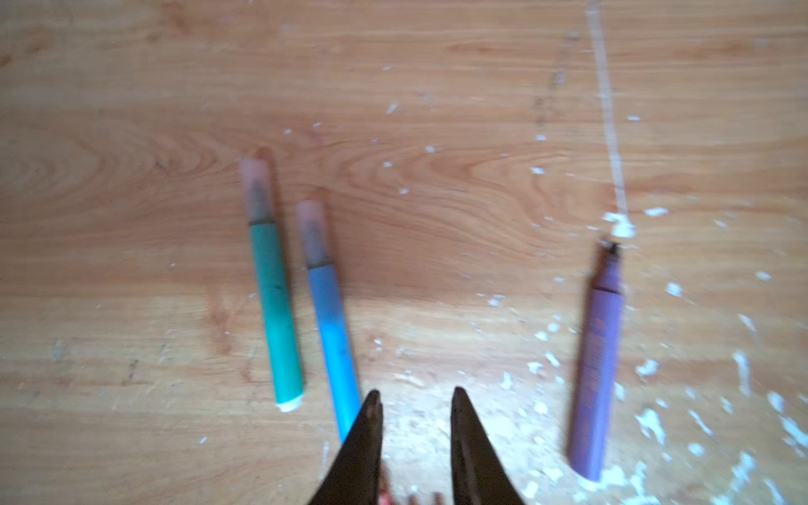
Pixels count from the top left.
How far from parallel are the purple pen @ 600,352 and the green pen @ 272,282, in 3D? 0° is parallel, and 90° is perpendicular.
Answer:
21°
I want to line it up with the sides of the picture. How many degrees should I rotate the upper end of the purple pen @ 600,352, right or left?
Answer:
Turn it left by 7°
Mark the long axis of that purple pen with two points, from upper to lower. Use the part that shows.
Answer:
614,243 and 584,478
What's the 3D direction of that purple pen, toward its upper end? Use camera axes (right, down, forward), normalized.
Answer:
[0.16, -0.99, 0.01]
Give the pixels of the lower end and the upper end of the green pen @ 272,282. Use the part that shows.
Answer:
293,410 and 252,159
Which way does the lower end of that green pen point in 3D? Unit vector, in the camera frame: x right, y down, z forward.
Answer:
[0.20, 0.98, -0.02]
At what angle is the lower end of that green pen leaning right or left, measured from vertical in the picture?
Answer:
Right by 9°
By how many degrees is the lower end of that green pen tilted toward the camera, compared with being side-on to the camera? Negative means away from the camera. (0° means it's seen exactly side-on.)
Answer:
1
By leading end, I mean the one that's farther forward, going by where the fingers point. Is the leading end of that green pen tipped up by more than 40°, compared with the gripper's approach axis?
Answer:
Yes
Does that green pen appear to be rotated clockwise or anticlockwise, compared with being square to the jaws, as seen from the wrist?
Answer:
Anticlockwise
